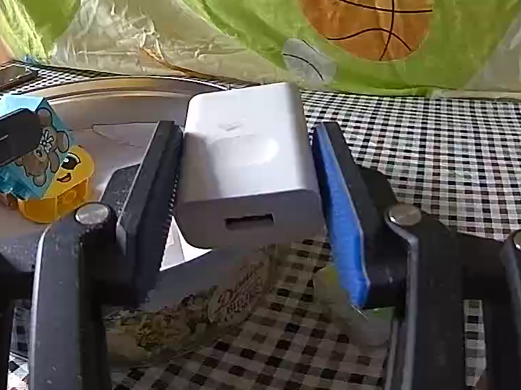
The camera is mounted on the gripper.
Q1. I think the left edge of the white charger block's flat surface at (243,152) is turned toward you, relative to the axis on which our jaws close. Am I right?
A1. no

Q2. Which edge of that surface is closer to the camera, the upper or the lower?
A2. lower

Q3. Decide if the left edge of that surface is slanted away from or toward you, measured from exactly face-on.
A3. away

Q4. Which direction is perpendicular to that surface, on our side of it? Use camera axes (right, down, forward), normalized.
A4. x=-0.15, y=-0.54, z=-0.83

